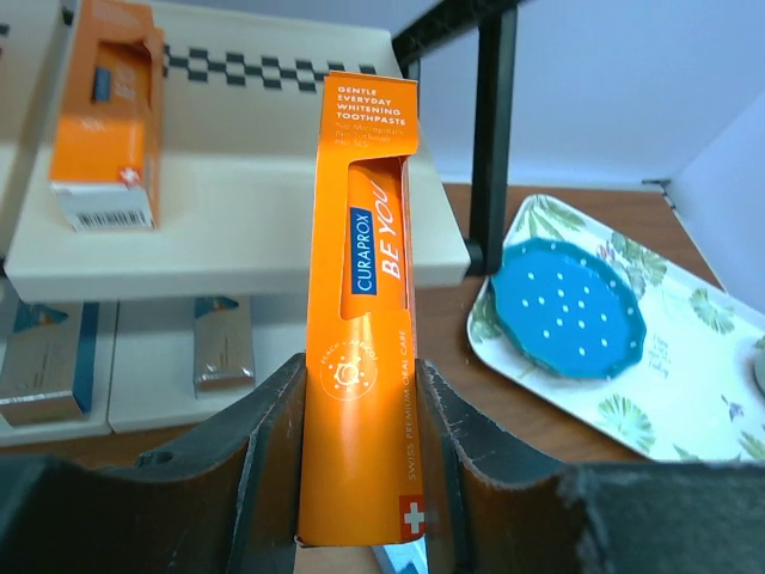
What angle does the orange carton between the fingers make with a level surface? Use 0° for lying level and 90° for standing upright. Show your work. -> Ends: upper <366, 74>; lower <357, 545>
Axis, lower to upper (right, down, forward): (0.00, -0.88, 0.47)
Up: (0.26, -0.55, -0.79)
Result: 7 degrees
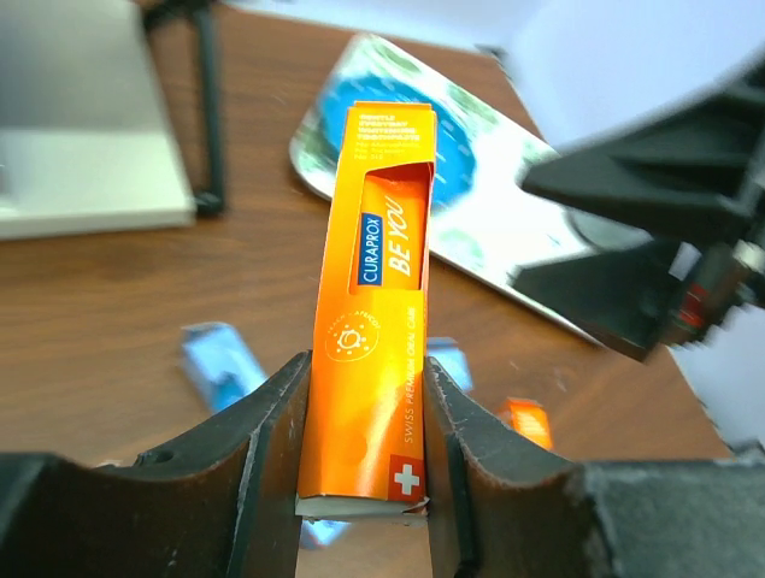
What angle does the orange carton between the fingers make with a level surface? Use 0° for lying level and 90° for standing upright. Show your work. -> Ends: upper <384, 100>; lower <359, 521>
Axis, lower to upper (right, down, forward): (0.04, -0.82, 0.57)
Up: (0.42, -0.46, -0.78)
Result: 3 degrees
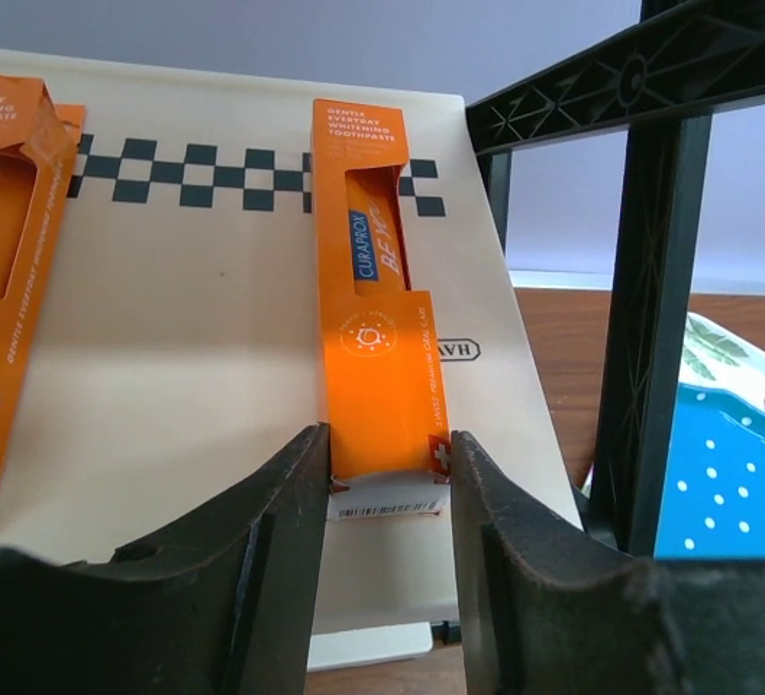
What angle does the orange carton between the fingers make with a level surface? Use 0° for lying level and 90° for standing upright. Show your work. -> Ends: lower <401, 516>; upper <346, 98>
Axis, upper to lower (right, down, forward): (0.11, 0.81, -0.58)
Up: (0.13, -0.55, -0.83)
Result: 3 degrees
